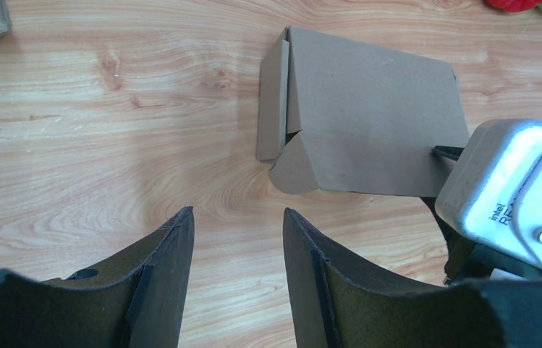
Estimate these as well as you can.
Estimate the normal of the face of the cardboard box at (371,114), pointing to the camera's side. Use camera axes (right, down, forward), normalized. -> [0.37, -0.33, -0.87]
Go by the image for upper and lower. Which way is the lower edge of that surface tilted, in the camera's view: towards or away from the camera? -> Towards the camera.
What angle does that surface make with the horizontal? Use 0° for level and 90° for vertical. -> 18°.
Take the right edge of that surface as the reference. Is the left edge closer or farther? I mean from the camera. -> Closer.
